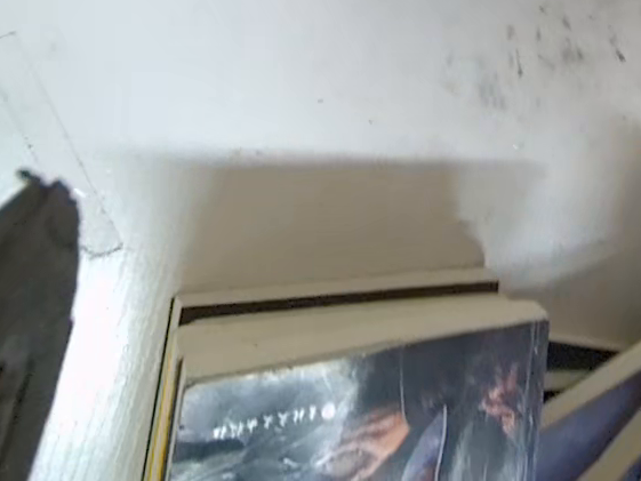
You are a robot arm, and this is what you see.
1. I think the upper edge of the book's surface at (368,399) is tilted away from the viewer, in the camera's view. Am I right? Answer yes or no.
No
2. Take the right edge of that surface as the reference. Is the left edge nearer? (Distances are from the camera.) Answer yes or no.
Yes
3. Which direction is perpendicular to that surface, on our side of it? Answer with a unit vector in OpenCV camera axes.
(0.32, 0.44, -0.84)
